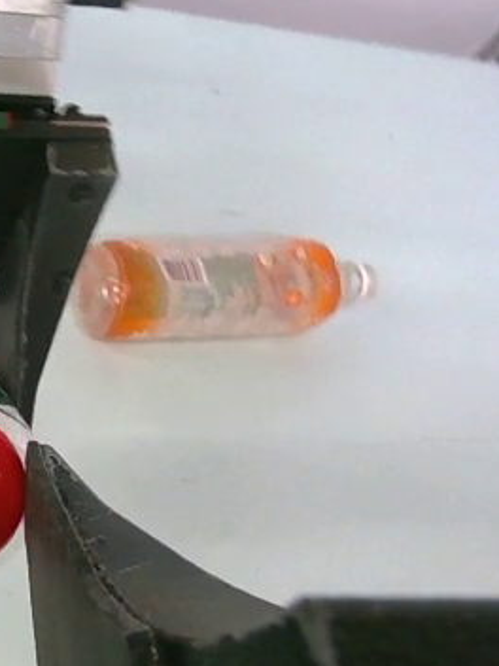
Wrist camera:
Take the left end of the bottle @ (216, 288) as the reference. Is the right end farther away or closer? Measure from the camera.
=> farther away
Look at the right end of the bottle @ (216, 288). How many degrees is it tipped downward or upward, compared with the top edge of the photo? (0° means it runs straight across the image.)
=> up by 2°
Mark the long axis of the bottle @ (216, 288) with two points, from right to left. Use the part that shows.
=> (377, 281) and (74, 294)
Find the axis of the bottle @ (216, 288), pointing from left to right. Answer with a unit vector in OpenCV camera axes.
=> [0.82, -0.04, 0.57]
